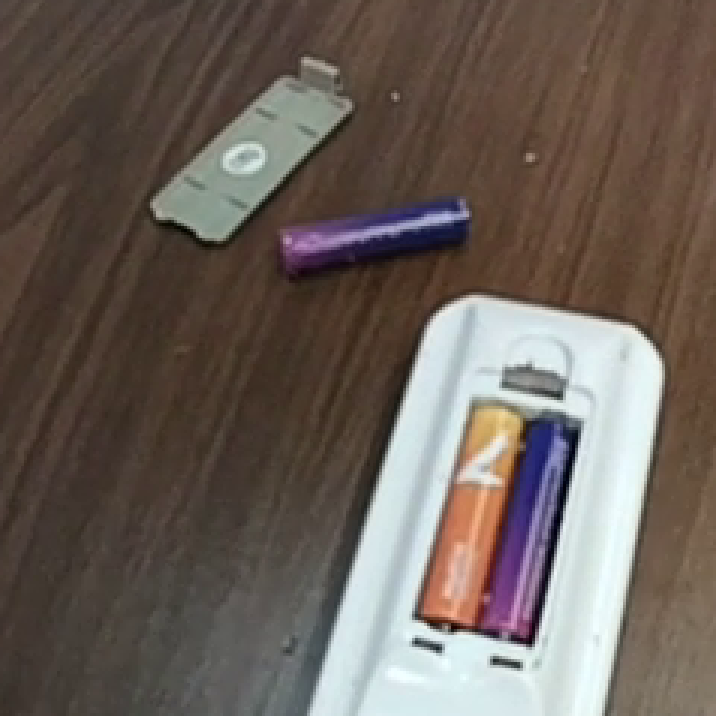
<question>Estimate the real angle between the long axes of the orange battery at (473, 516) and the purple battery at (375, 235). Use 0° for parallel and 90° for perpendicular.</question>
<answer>63°.</answer>
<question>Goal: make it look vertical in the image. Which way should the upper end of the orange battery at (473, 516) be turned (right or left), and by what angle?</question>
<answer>Turn it left by 14°.</answer>
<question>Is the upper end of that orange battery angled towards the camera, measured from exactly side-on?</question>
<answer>No.</answer>
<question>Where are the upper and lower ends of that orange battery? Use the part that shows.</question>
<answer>(500, 406) and (446, 625)</answer>
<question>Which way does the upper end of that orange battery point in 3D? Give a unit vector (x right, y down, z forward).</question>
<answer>(0.27, -0.81, 0.52)</answer>
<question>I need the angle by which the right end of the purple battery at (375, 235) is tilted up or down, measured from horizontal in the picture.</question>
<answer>Up by 10°.</answer>
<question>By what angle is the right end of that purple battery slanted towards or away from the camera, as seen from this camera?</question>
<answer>Away from the camera by 6°.</answer>
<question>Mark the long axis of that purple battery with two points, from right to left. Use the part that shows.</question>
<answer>(471, 219) and (279, 253)</answer>
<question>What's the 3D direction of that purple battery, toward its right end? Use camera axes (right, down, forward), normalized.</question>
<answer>(0.98, -0.19, 0.07)</answer>
